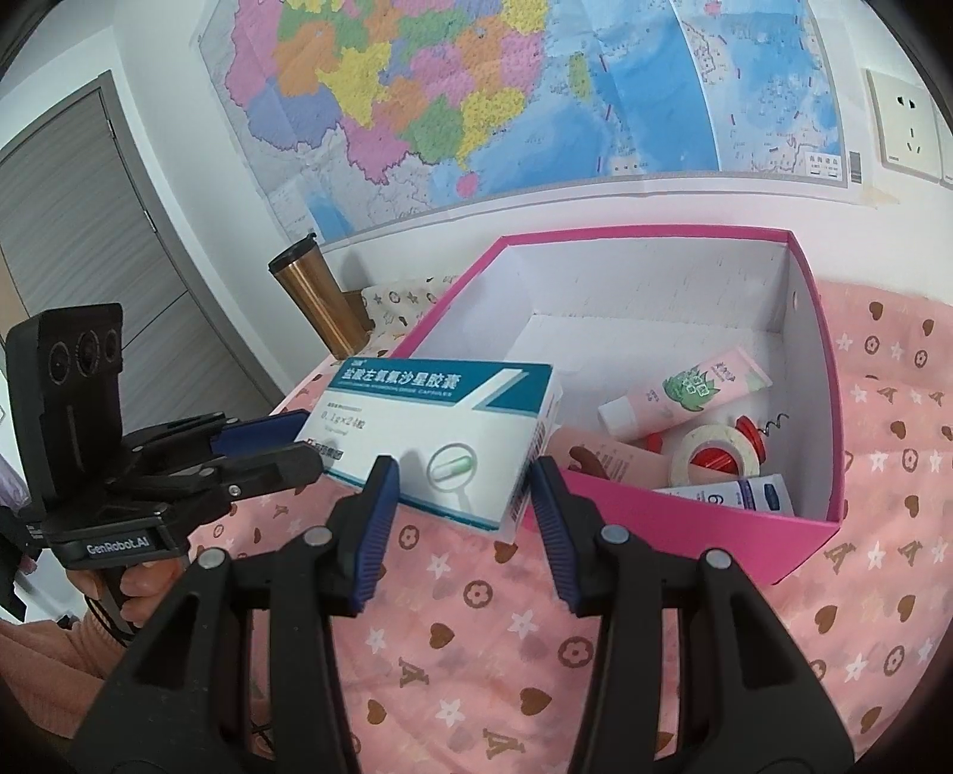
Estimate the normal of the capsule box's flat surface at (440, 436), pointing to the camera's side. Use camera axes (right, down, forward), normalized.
x=-0.40, y=-0.53, z=-0.75
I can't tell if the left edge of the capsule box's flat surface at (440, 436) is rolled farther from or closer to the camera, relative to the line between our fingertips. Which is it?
farther
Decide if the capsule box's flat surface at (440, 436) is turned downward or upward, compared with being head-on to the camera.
up
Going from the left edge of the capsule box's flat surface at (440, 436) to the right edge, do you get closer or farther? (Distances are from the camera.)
closer
